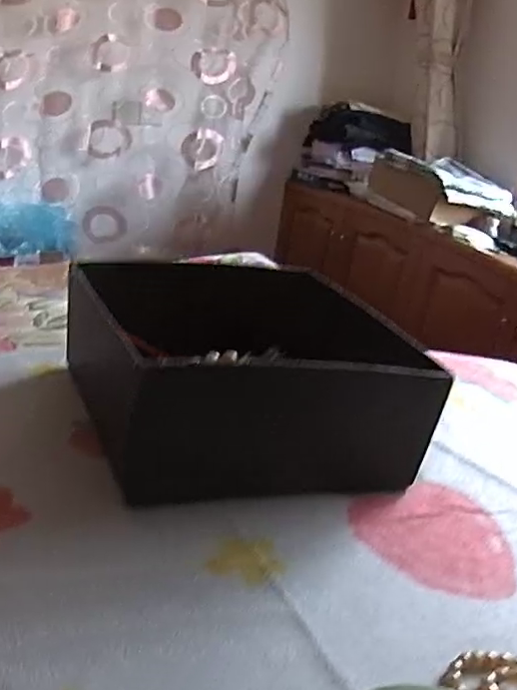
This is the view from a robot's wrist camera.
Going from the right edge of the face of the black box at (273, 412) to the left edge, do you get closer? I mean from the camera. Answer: yes
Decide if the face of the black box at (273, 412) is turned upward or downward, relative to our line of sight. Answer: downward
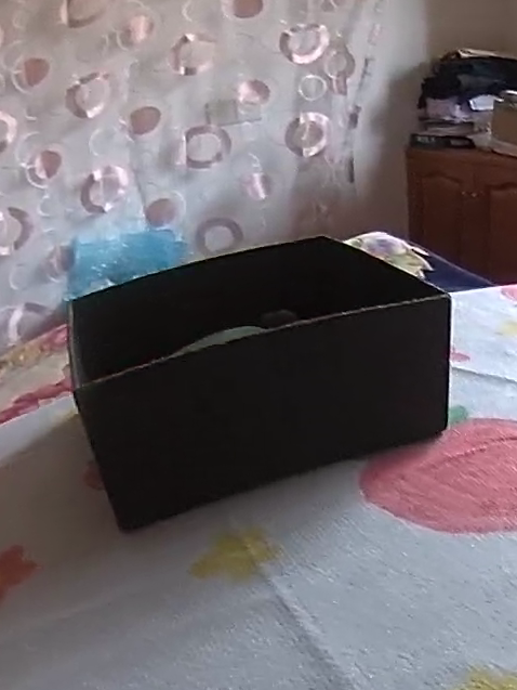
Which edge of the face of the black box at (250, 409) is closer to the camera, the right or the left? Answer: the left edge
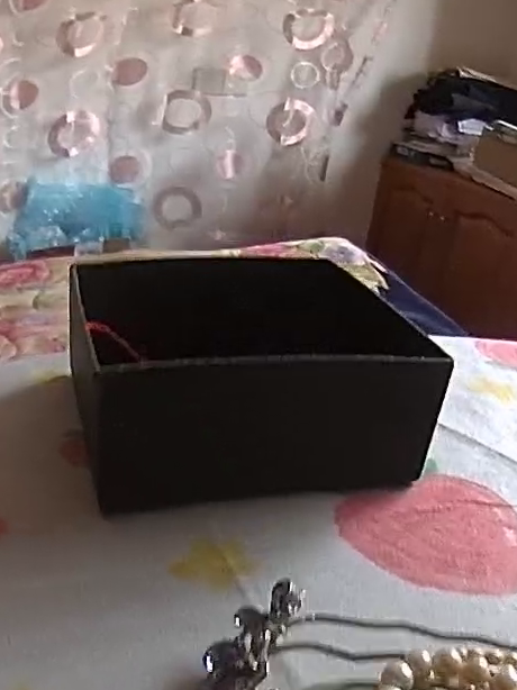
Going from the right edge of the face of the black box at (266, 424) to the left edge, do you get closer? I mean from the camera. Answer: yes
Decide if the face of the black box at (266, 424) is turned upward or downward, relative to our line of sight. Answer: downward
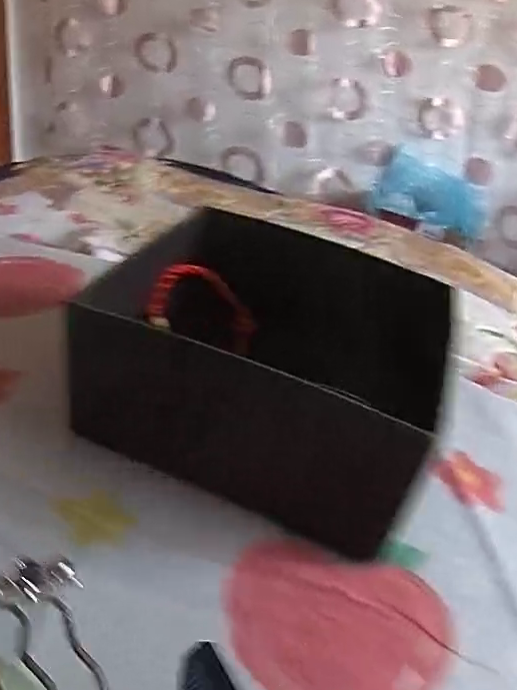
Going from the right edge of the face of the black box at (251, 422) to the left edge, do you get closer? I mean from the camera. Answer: no
